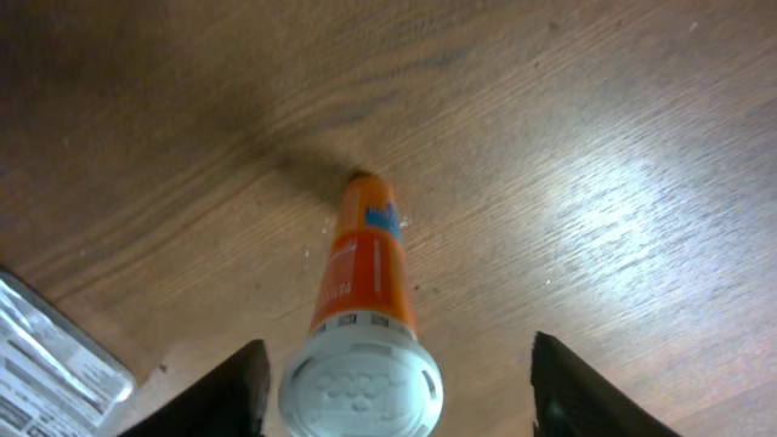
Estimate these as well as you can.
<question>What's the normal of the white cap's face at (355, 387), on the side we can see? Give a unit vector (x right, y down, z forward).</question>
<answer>[0.01, 0.27, -0.96]</answer>
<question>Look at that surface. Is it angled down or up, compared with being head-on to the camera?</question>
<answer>down</answer>
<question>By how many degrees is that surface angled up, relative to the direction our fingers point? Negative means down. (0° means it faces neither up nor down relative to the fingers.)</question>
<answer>9</answer>
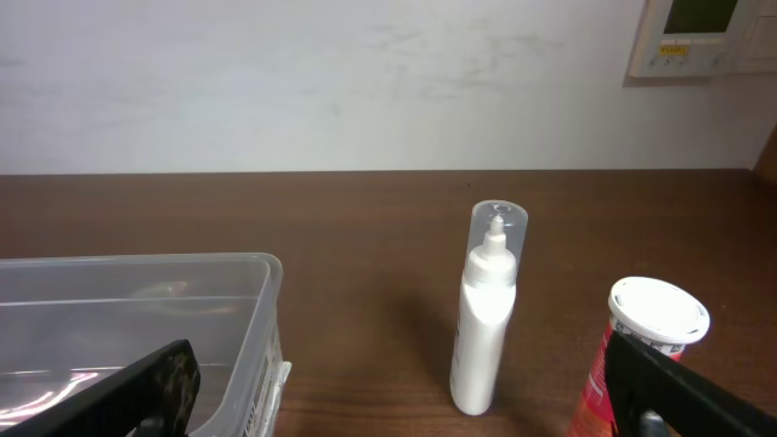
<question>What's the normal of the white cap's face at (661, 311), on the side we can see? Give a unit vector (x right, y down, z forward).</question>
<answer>[-0.07, -0.85, -0.52]</answer>
